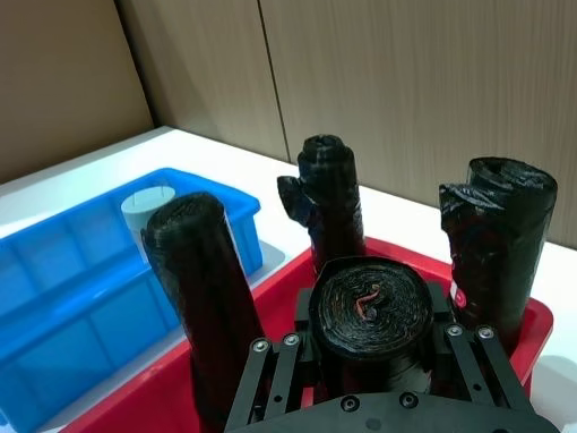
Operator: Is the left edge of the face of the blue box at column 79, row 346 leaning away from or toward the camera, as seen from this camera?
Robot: toward
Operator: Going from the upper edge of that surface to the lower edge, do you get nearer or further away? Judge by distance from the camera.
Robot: further away
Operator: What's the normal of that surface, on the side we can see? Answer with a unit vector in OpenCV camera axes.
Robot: [0.70, 0.32, -0.64]
